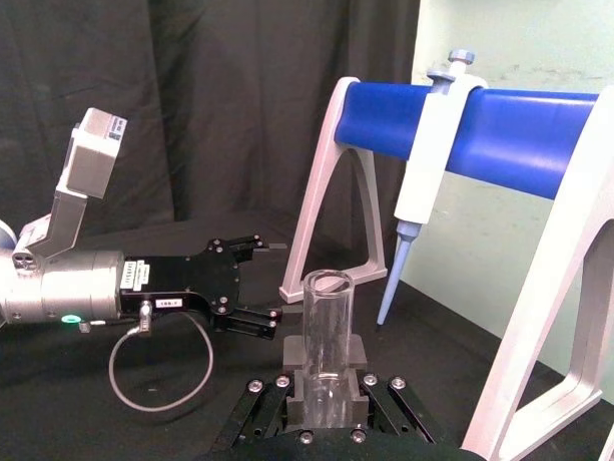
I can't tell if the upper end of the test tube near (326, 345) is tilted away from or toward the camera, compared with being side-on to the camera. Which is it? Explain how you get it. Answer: Ends: upper (328, 270); lower (325, 428)
Axis, lower to upper (right, down, forward): x=0.00, y=-0.97, z=-0.23
Result: toward the camera
